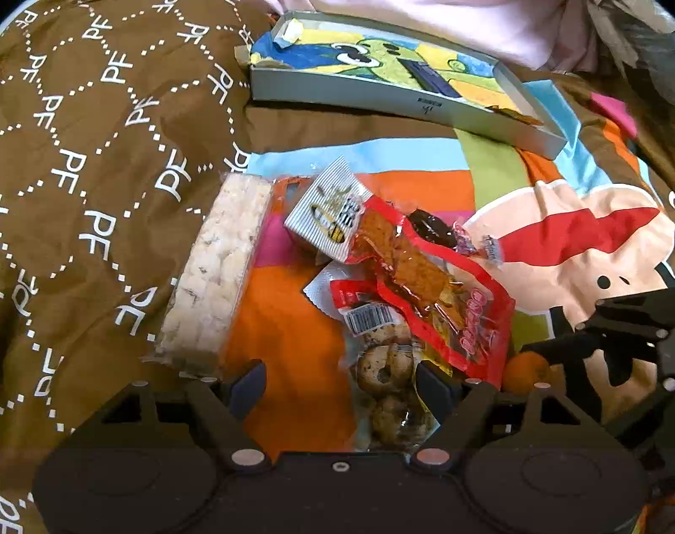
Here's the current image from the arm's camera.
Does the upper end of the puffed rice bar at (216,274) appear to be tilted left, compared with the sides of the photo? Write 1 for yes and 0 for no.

0

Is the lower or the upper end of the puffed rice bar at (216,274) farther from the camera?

upper

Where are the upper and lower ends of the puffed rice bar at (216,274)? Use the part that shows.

(255,175) and (185,376)

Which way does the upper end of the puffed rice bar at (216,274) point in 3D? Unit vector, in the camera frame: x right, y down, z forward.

(0.12, -0.83, 0.55)

